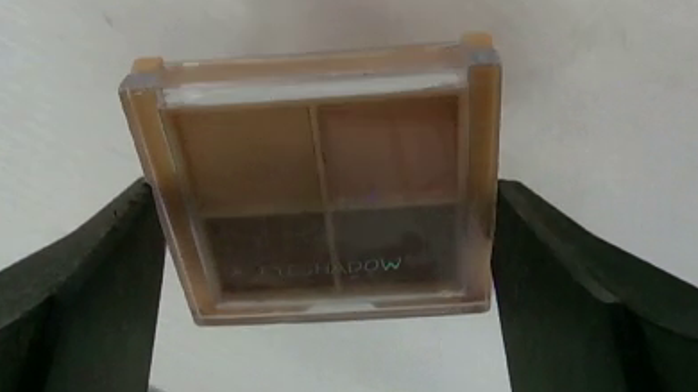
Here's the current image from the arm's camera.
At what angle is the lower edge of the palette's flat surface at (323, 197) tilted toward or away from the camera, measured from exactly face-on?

39° away

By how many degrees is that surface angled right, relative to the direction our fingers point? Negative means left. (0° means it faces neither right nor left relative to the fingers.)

0

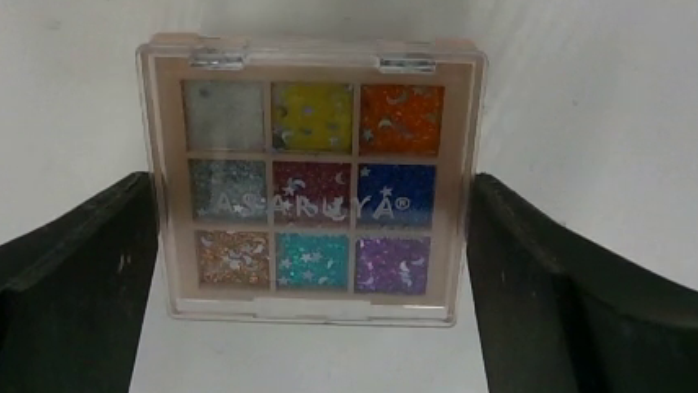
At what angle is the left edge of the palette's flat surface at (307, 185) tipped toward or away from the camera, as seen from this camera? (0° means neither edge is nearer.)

4° away

